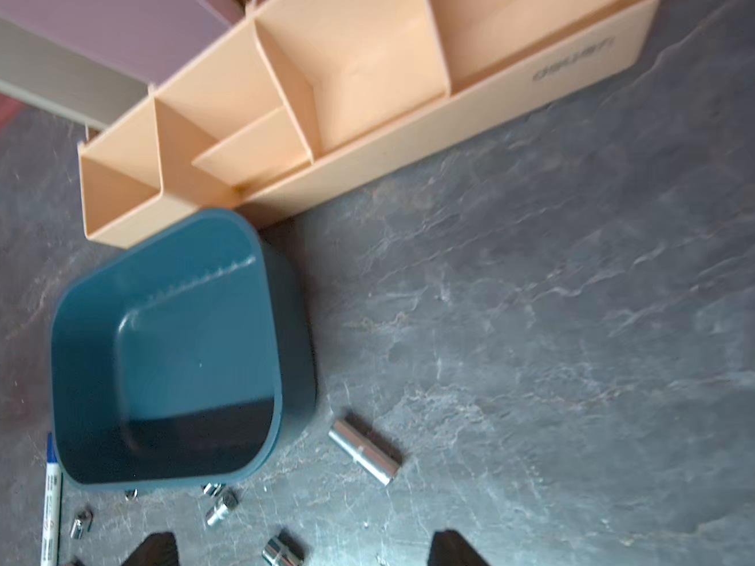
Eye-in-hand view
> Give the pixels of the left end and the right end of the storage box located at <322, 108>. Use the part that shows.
<62, 183> and <655, 14>
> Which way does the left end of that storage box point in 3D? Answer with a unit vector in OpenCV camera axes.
(-0.99, 0.11, 0.10)
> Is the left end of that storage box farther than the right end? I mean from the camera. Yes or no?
yes
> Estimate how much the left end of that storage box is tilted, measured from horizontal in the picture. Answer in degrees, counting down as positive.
16
